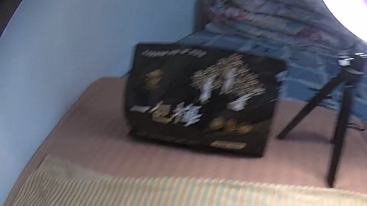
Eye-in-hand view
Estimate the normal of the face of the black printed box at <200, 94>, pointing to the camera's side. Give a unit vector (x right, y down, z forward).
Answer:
(-0.29, 0.04, -0.96)
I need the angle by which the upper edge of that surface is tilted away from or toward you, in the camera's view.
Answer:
0 degrees
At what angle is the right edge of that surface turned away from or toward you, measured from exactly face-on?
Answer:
13 degrees toward
